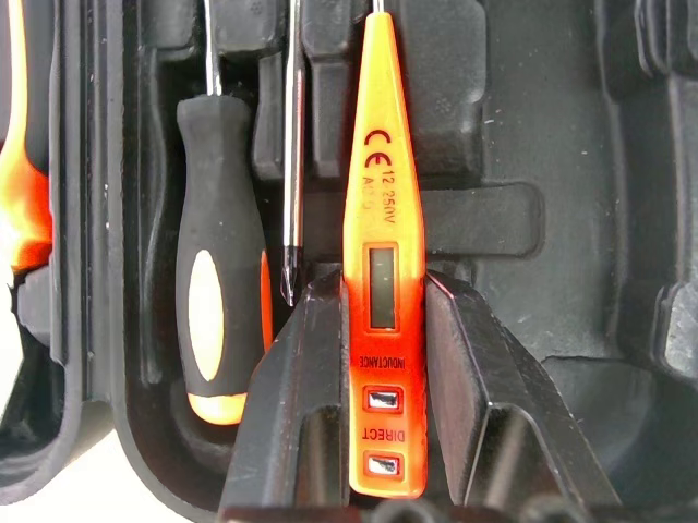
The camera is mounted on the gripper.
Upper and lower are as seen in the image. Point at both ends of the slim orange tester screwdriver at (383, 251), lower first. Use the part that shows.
(386, 497) and (378, 0)
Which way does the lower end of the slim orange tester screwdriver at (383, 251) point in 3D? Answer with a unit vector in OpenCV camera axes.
(0.01, 0.99, -0.11)
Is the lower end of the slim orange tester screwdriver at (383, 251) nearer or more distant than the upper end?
nearer
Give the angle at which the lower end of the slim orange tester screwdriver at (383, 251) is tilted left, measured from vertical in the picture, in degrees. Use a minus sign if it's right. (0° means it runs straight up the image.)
-1
